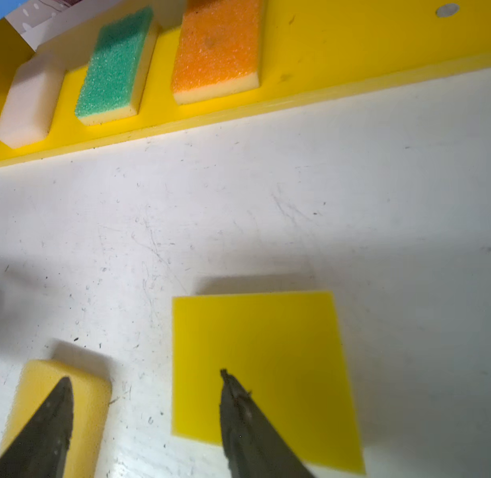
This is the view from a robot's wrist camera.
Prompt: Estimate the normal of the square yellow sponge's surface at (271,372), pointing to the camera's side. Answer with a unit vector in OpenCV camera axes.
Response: x=-0.20, y=-0.33, z=-0.92

